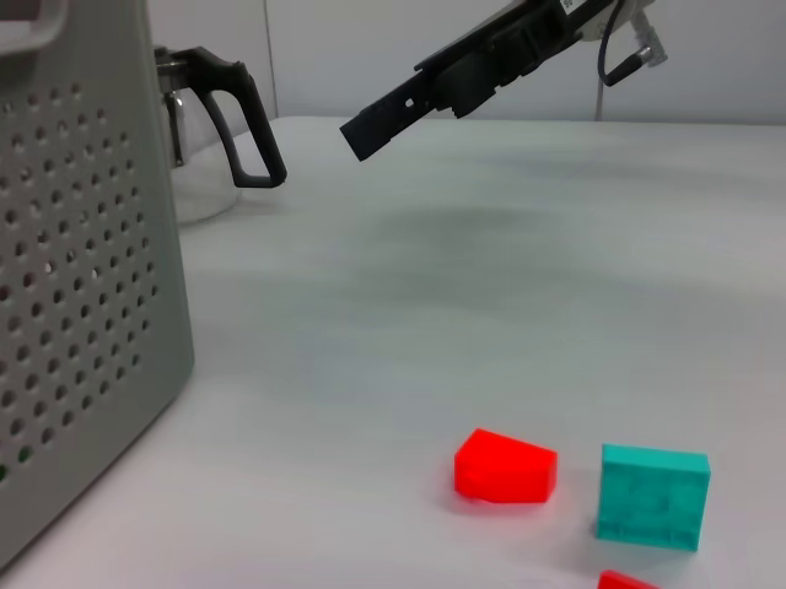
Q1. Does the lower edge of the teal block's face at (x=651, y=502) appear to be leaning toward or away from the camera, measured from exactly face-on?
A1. Away

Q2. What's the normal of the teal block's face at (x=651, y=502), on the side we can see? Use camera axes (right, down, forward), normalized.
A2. x=-0.25, y=0.43, z=-0.87

